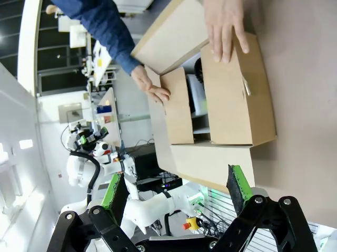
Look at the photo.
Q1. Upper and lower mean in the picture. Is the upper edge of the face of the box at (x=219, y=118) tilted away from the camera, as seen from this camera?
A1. no

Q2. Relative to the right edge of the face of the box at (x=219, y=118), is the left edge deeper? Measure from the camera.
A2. yes

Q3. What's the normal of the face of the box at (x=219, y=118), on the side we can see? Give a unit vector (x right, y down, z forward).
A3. (-0.89, 0.13, -0.43)

